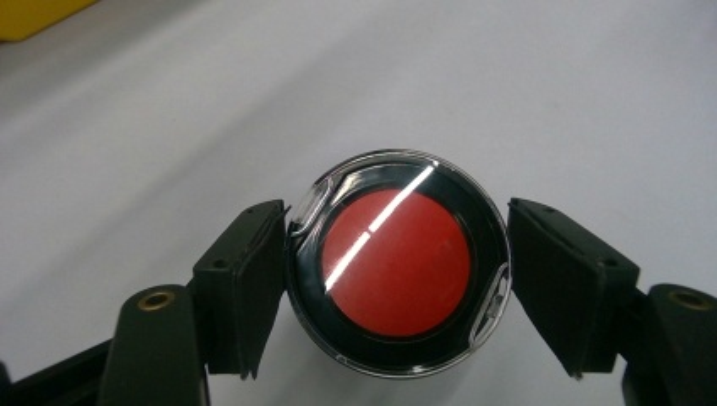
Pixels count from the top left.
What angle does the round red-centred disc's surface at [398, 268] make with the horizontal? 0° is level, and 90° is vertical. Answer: 6°
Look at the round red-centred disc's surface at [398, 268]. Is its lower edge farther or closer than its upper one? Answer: Closer
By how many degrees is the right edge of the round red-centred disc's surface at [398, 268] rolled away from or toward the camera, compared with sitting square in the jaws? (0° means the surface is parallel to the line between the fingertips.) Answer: Away from the camera by 1°
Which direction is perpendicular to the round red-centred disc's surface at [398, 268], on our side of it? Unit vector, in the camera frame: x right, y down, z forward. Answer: [0.02, -0.33, -0.94]
